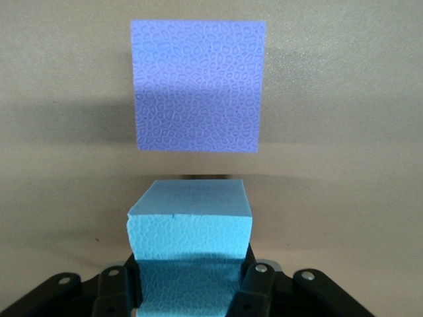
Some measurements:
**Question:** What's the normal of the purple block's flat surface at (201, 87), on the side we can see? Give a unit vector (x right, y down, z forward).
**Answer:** [-0.01, 0.28, -0.96]

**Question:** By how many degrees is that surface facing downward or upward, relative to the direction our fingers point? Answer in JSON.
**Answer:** {"direction": "down", "degrees": 10}

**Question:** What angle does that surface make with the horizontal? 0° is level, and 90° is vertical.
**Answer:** 1°

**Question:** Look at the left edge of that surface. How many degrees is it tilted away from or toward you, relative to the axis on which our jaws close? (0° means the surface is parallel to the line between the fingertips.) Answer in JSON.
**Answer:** {"direction": "away", "degrees": 1}

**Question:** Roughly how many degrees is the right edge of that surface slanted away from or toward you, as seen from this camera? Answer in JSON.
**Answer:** {"direction": "toward", "degrees": 3}

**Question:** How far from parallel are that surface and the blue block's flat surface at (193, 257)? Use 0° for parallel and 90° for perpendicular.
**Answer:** 1°

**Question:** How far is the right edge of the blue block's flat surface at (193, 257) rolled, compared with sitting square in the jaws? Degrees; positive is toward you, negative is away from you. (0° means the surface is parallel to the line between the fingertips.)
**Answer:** 1

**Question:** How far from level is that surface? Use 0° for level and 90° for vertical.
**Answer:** 1°

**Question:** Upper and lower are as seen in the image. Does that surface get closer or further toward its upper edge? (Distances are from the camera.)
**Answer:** Closer

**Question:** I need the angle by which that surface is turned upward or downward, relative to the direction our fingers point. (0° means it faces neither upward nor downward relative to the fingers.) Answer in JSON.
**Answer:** {"direction": "down", "degrees": 8}

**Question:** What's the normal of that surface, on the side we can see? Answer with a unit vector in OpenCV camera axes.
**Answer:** [-0.01, 0.25, -0.97]

